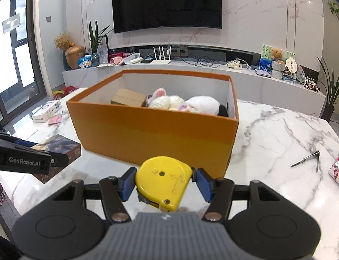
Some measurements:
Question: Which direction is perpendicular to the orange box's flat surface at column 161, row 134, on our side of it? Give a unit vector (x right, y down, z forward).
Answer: x=-0.31, y=0.53, z=-0.79

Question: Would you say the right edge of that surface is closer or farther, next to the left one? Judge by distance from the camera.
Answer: Closer

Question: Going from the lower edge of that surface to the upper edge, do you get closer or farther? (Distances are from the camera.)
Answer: Closer

